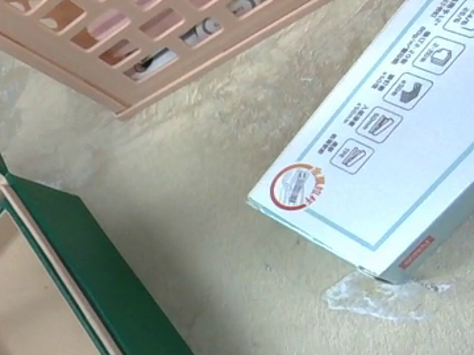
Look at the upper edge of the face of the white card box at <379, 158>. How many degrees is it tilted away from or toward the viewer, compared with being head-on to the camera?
14 degrees away
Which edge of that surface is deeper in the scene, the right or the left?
left
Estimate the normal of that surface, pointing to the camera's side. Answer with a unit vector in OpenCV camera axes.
[-0.38, -0.22, -0.90]
